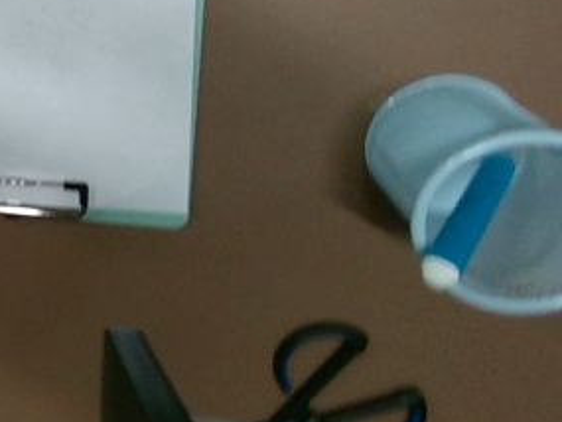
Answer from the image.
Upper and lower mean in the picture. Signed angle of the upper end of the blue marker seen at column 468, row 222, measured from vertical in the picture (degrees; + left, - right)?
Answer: -30
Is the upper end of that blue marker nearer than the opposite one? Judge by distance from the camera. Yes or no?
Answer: No
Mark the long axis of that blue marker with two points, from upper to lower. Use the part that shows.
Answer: column 506, row 155 and column 431, row 287
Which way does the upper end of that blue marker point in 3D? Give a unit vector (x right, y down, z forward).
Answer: [0.44, -0.57, 0.69]
